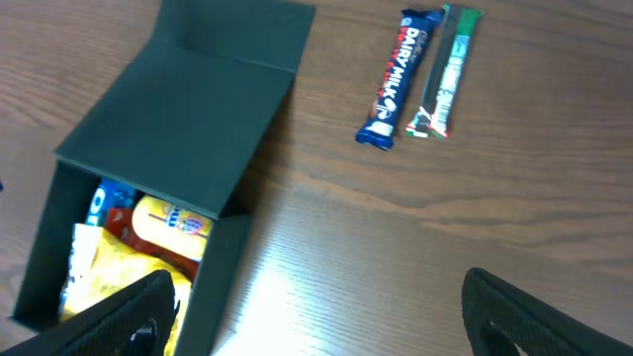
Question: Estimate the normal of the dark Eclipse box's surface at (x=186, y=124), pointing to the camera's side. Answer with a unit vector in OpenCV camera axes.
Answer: (-0.06, -0.45, -0.89)

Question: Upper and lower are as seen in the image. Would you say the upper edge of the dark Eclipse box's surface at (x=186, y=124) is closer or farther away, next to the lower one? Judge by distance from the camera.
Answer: farther away

